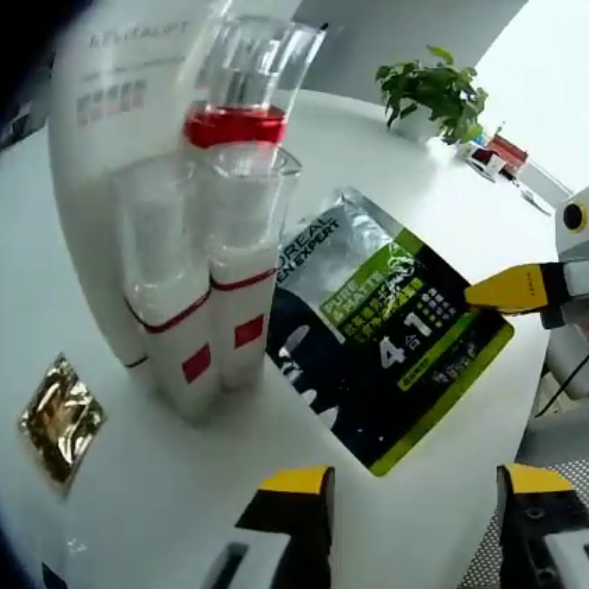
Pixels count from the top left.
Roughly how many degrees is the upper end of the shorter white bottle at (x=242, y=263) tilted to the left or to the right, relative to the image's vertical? 3 degrees to the right
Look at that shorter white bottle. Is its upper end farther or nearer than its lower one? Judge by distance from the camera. nearer
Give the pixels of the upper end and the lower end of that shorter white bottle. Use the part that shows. (x=259, y=143) and (x=245, y=386)
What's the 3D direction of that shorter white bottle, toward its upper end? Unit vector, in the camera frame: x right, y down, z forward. (0.13, -0.76, -0.64)
